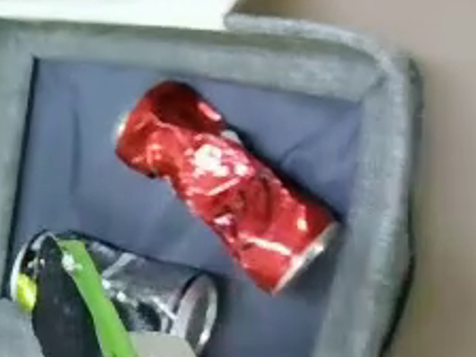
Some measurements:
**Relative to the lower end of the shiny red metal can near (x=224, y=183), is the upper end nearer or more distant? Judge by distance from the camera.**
More distant.

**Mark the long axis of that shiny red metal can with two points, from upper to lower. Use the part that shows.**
(x=138, y=98) and (x=306, y=271)

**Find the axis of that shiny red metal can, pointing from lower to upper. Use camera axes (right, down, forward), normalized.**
x=-0.68, y=-0.66, z=0.32

